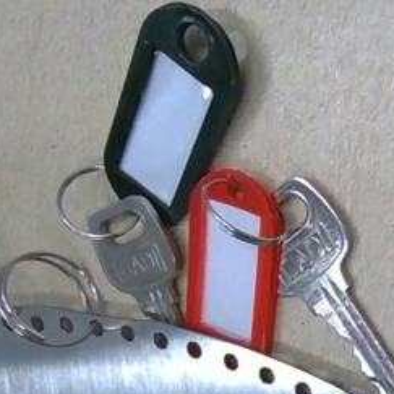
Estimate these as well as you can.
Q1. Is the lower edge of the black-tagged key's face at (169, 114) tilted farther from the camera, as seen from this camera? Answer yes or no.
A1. yes

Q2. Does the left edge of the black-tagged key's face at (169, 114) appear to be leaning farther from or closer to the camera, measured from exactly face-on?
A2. farther from the camera

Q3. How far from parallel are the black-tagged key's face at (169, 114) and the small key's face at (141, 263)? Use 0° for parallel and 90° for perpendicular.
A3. 3°

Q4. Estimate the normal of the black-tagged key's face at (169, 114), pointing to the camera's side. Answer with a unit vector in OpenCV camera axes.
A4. x=-0.61, y=0.23, z=-0.76

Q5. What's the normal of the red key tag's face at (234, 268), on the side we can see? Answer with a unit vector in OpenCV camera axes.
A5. x=-0.62, y=0.14, z=-0.77

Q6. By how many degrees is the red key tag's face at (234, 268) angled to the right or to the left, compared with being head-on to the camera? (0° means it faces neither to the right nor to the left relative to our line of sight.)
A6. 37° to the left

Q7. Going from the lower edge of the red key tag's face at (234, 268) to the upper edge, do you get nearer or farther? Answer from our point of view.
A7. nearer

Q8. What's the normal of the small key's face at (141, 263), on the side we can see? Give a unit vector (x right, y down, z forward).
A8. x=-0.65, y=0.22, z=-0.72

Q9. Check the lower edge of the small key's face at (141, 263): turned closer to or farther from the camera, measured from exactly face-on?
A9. farther from the camera

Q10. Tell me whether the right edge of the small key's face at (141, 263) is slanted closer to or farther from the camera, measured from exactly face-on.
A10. closer to the camera

